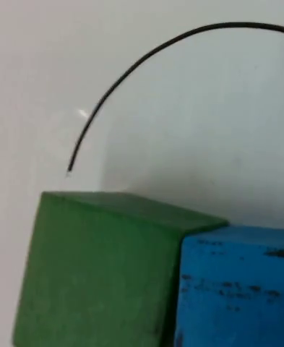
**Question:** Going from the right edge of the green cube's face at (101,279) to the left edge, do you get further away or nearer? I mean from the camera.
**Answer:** Further away

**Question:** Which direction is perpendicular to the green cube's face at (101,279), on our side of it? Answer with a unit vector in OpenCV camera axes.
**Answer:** (-0.48, -0.11, -0.87)

